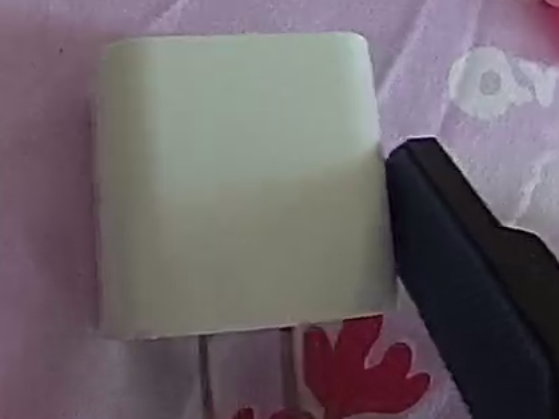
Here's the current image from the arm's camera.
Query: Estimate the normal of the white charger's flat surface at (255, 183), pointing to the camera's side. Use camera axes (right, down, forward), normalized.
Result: [0.27, -0.09, -0.96]
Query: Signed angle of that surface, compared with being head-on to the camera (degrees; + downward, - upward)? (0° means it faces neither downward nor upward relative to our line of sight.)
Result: -7
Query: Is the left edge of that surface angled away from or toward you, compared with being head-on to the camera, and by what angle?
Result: 14° toward
